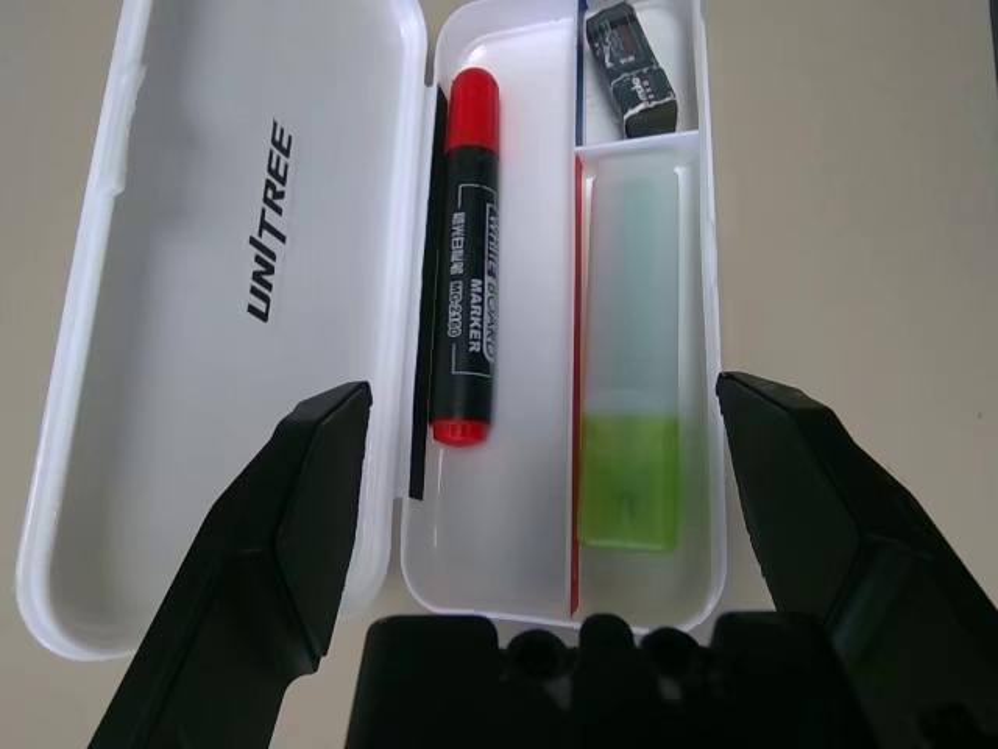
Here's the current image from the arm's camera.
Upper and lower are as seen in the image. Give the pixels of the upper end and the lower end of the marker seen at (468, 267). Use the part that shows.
(475, 69) and (462, 447)
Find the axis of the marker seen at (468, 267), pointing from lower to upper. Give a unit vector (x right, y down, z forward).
x=0.02, y=-0.97, z=0.25
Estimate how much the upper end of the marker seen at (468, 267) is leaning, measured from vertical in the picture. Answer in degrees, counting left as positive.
-2
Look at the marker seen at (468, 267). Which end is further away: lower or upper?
Upper.
